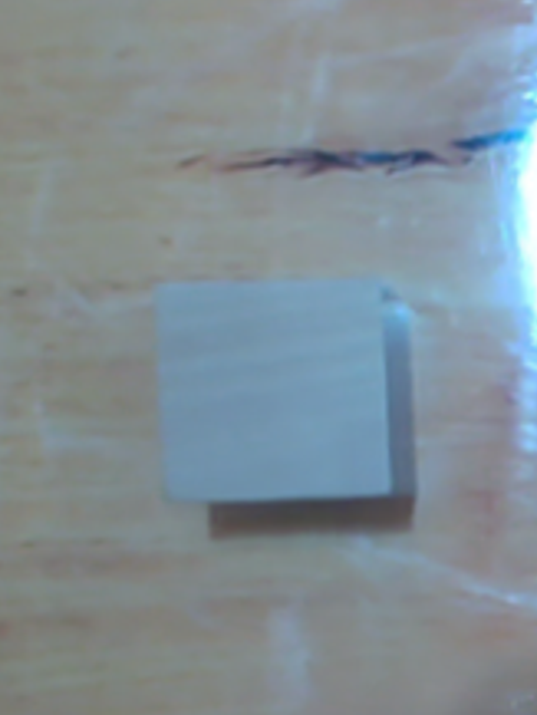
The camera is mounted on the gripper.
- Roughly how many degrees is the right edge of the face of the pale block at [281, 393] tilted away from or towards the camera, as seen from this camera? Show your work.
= Normal (right, down, forward): x=-0.21, y=-0.09, z=-0.97
Result: 12 degrees towards the camera
